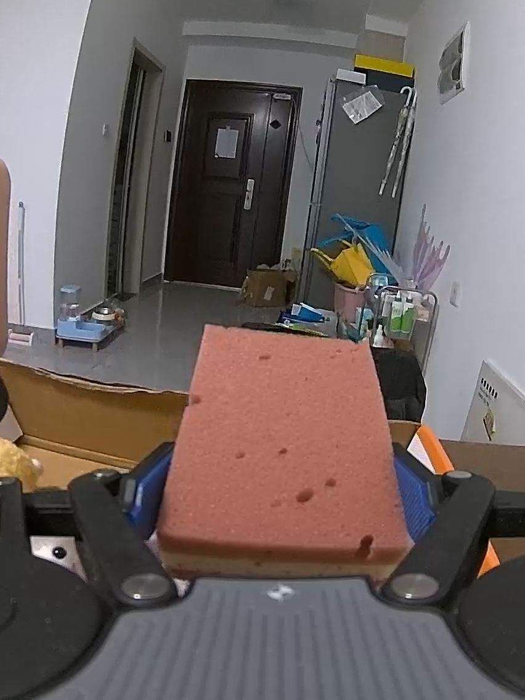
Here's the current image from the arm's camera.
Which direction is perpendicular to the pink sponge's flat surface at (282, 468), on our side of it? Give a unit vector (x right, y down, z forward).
x=0.07, y=-0.80, z=-0.59

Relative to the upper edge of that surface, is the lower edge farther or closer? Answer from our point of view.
closer

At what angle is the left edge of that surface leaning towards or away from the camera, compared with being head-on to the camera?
towards by 7°

